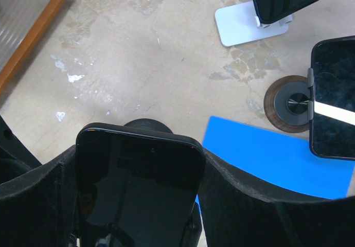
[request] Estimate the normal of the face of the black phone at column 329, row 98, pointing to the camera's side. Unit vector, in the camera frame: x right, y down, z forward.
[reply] [-0.36, -0.06, -0.93]
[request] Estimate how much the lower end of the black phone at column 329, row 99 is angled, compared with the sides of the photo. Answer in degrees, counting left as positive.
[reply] 1
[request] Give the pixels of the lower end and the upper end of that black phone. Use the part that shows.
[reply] column 328, row 157 and column 330, row 39
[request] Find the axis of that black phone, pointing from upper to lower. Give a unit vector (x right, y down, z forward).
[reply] [-0.03, 1.00, -0.05]
